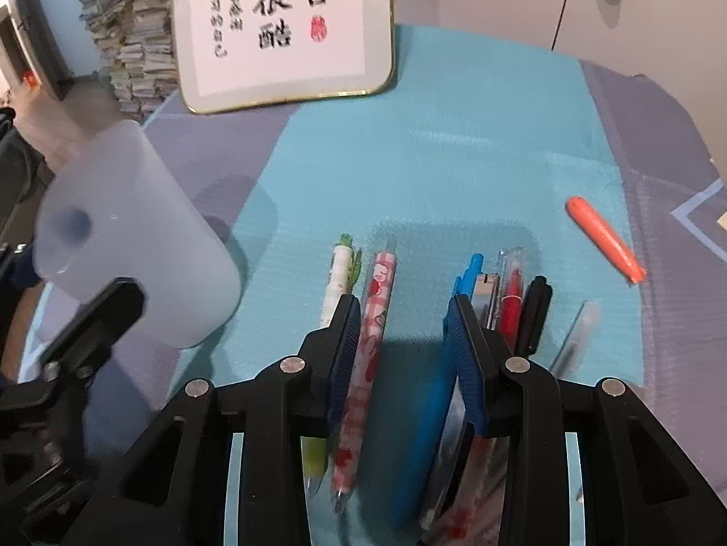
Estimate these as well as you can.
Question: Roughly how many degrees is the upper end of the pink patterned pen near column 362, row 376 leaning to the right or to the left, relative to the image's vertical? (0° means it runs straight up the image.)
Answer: 11° right.

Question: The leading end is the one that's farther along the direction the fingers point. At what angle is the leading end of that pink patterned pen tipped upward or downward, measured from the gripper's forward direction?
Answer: 40° up.

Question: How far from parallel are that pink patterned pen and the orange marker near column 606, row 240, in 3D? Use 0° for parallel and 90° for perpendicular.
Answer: 40°.

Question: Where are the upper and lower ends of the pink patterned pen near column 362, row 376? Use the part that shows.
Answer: column 389, row 247 and column 337, row 503

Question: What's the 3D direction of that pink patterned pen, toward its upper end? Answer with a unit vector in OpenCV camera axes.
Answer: (0.22, -0.89, 0.40)

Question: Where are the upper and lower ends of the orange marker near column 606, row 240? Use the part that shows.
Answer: column 568, row 198 and column 642, row 284

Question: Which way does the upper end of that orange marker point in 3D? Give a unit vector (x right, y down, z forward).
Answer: (-0.46, -0.78, 0.41)

